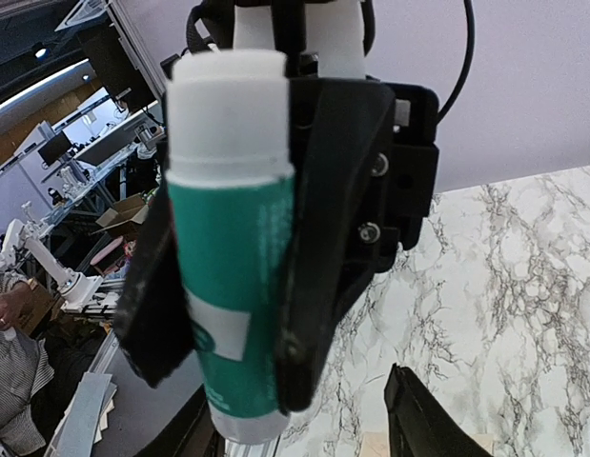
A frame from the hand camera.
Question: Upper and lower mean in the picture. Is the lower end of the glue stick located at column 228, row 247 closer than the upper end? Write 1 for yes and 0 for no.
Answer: 0

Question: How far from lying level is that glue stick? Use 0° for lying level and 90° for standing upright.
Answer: 60°

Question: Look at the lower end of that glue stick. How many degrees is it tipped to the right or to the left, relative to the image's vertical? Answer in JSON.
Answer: {"direction": "right", "degrees": 3}

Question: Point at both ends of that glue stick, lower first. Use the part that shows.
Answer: column 245, row 444 and column 227, row 49

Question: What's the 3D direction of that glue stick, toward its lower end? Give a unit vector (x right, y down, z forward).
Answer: (-0.03, 0.94, 0.33)

